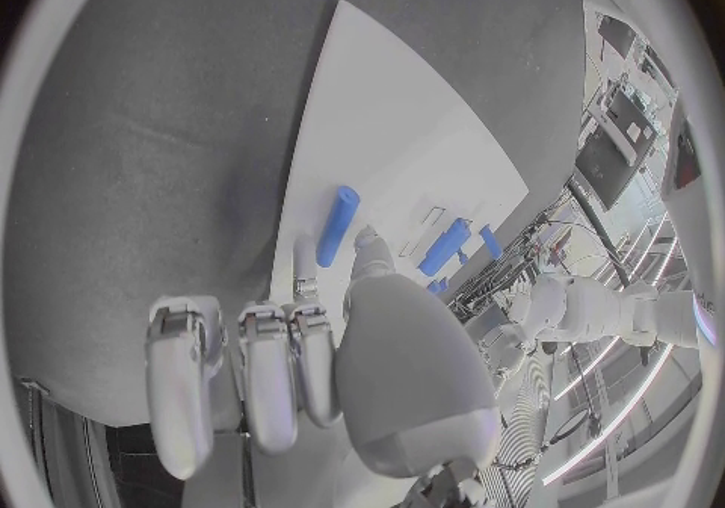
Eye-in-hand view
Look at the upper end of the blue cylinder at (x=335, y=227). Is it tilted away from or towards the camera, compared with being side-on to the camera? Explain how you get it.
Ends: upper (x=351, y=189); lower (x=320, y=265)
Axis, lower to upper (right, down, forward): (0.44, -0.63, -0.64)
Result: towards
